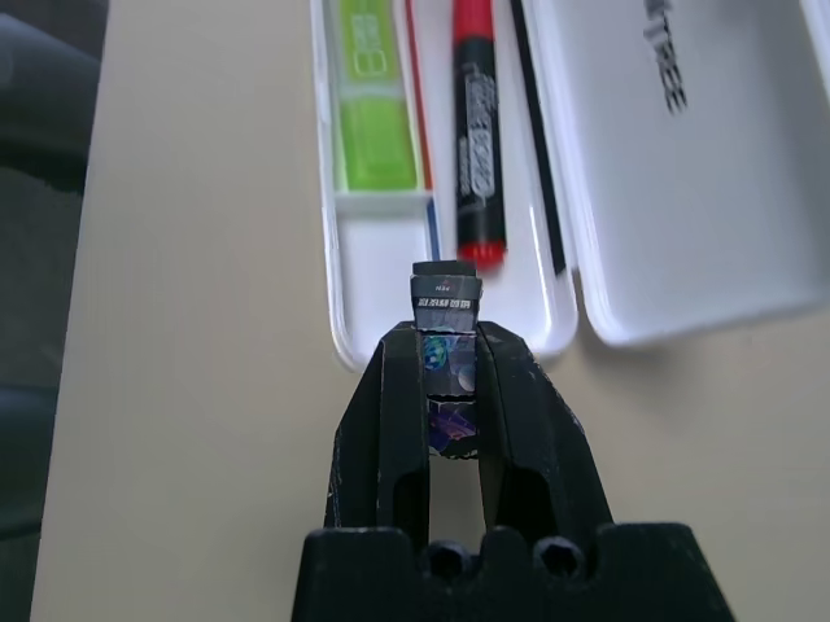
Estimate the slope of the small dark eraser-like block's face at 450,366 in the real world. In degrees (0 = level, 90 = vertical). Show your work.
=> Normal (right, down, forward): [0.06, -0.17, -0.98]
Up: [0.21, -0.24, -0.95]
Result: 10°
